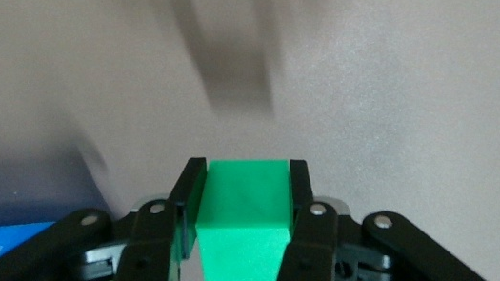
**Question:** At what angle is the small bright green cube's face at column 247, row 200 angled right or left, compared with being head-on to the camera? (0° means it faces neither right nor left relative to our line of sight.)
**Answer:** Left by 4 degrees.

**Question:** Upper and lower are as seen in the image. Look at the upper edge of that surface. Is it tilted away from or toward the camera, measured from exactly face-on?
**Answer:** Away.

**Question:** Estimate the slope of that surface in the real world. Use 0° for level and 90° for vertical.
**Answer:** 87 degrees.

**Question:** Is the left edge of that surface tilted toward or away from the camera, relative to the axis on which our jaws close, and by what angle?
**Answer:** 0 degrees.

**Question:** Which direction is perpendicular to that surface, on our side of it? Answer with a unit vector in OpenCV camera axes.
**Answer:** (-0.04, -0.78, -0.63)

